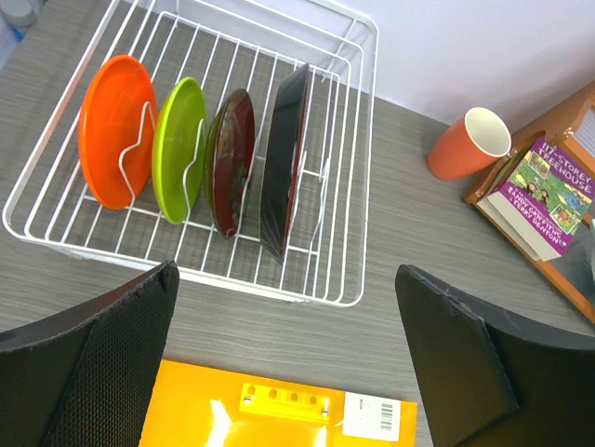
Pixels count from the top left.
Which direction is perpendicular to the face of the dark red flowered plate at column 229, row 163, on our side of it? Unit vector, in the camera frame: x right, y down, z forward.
x=0.99, y=0.11, z=-0.10
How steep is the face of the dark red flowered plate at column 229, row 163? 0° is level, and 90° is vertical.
69 degrees.
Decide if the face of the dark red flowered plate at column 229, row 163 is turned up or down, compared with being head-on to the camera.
Down.
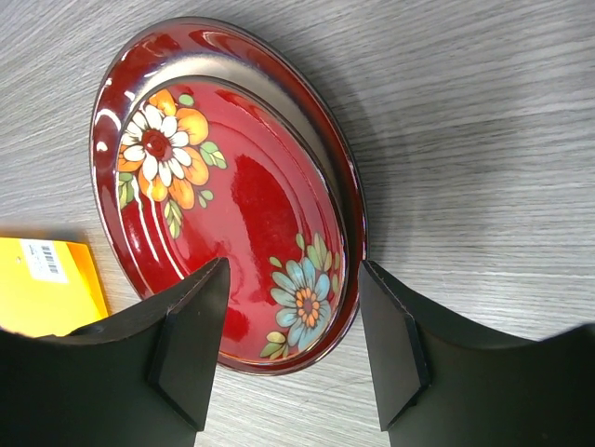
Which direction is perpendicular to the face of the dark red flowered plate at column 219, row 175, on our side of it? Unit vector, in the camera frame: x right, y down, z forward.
x=-0.52, y=0.33, z=-0.79
